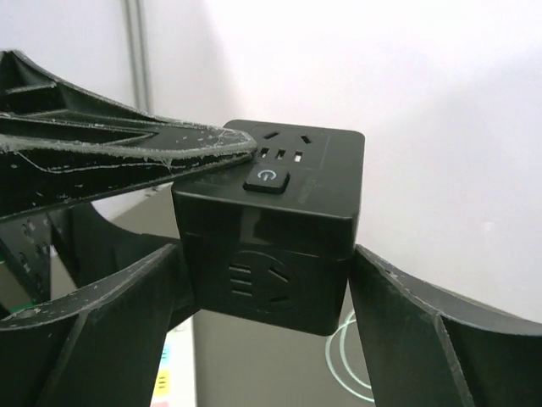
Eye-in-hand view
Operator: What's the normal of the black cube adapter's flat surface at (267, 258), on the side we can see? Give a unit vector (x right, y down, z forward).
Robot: [-0.25, 0.56, -0.79]
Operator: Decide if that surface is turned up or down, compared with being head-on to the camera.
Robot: Down.
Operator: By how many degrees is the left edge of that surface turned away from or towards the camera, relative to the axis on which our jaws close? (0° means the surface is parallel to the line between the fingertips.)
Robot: 15° away.
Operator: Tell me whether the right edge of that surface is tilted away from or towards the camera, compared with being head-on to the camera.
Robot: Towards.
